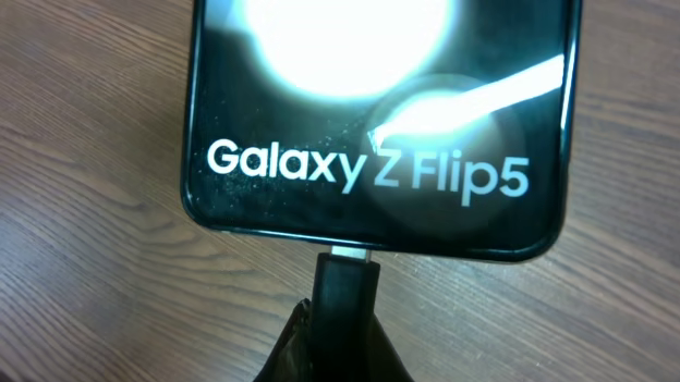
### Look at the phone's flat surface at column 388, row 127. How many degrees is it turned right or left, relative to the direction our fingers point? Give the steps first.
Normal (right, down, forward): (-0.13, 0.05, -0.99)
Fingers: (0.02, -0.41, 0.91)
Result: 7° left.

